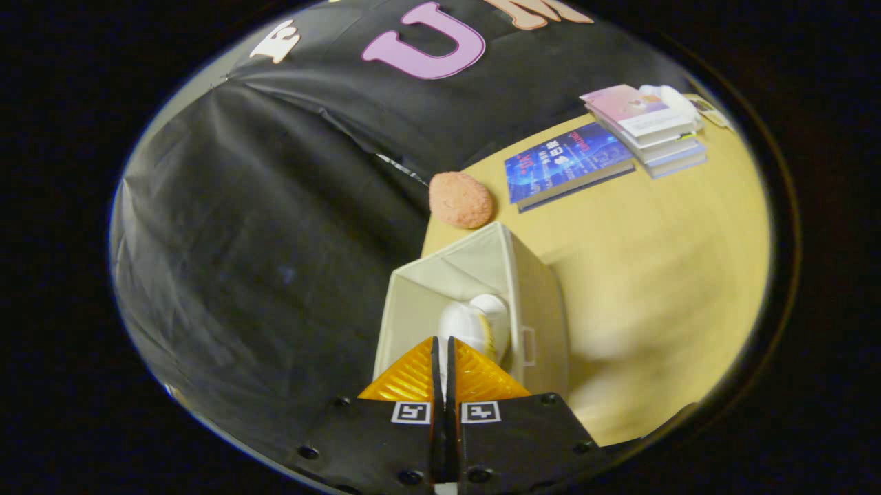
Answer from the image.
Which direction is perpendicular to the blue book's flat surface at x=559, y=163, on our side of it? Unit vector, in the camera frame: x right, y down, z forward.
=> x=-0.71, y=-0.45, z=-0.55
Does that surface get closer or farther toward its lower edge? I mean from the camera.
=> closer
